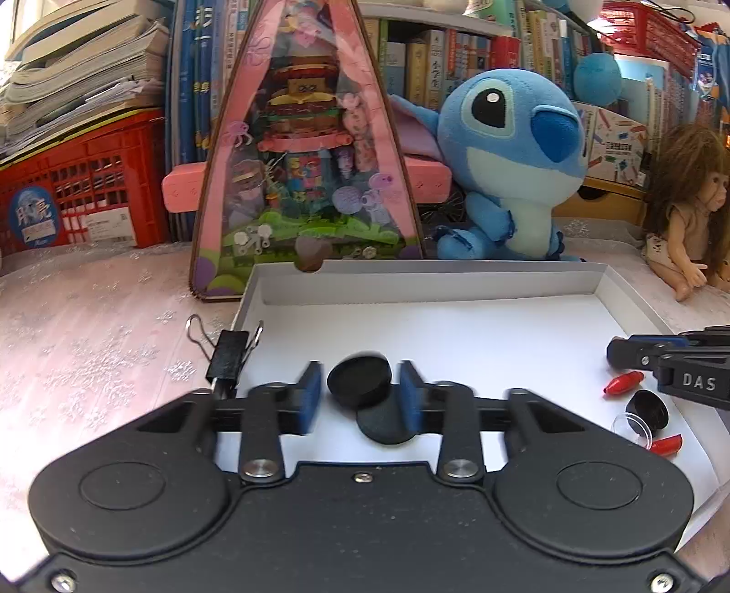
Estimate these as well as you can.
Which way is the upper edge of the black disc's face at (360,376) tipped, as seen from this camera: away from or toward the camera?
away
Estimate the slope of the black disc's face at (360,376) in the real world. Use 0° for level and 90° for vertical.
10°
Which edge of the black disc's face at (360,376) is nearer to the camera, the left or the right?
right
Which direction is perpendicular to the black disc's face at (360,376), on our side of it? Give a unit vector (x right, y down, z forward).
[-0.10, -0.84, -0.54]
